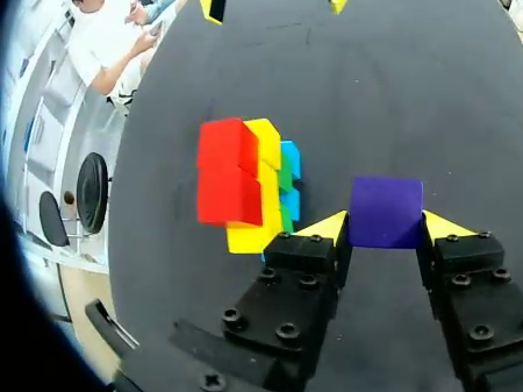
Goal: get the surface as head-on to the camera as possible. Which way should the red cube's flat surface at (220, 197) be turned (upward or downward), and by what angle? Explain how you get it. Normal (right, down, forward): [-0.34, -0.21, -0.92]
Result: turn it 14 degrees downward
